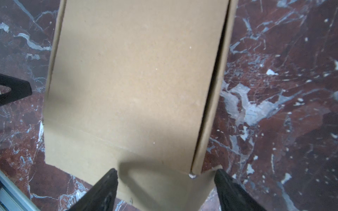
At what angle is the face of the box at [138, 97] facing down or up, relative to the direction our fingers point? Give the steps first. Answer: Normal (right, down, forward): [-0.23, -0.01, -0.97]
Fingers: [-0.04, -0.44, 0.89]
Result: Up by 27°.
